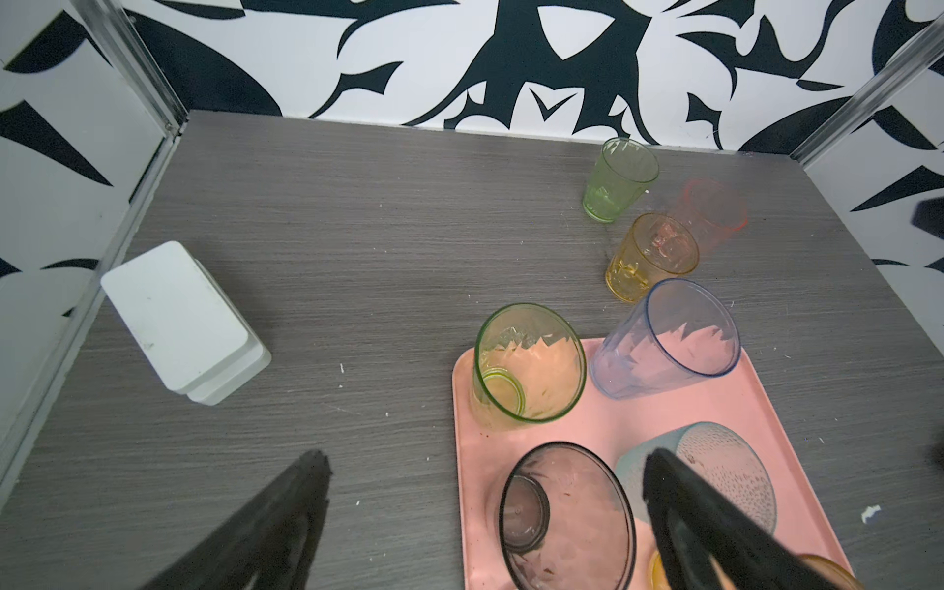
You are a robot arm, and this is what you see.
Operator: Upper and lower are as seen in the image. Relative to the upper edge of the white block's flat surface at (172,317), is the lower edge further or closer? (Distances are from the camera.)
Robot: Closer.
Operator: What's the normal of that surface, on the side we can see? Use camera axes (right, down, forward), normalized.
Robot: [0.14, -0.47, -0.87]
